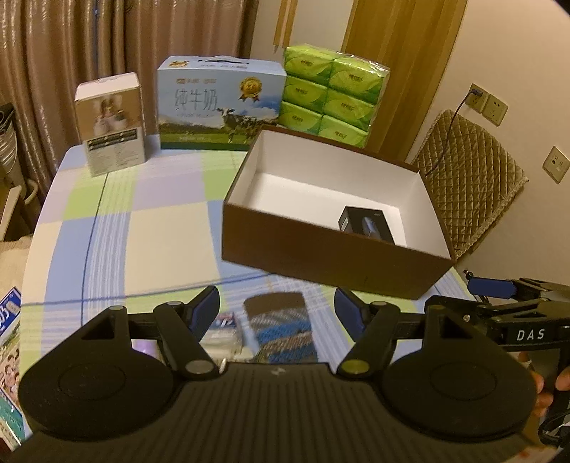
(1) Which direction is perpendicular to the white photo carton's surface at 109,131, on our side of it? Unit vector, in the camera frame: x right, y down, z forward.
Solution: (0.54, 0.69, -0.48)
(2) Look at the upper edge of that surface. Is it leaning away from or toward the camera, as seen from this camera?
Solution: Toward the camera
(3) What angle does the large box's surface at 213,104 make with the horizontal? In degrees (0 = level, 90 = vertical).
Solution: 89°
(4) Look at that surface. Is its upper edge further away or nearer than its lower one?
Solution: Nearer
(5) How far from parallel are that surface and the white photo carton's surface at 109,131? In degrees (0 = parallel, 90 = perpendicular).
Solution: 24°
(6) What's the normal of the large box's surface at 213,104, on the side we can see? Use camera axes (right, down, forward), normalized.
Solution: (0.16, 0.74, -0.65)
